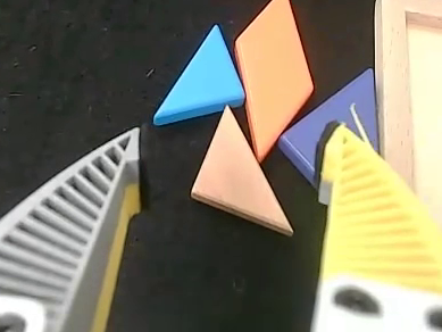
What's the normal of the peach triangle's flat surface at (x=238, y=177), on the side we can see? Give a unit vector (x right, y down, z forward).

x=0.11, y=-0.24, z=-0.96

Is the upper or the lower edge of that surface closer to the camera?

Lower

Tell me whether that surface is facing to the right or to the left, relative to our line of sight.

Right

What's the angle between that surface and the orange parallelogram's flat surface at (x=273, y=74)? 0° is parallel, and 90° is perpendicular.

3 degrees

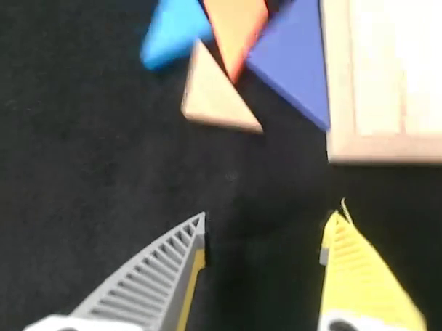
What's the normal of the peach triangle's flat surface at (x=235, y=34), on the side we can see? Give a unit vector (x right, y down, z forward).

x=-0.05, y=-0.14, z=-0.99

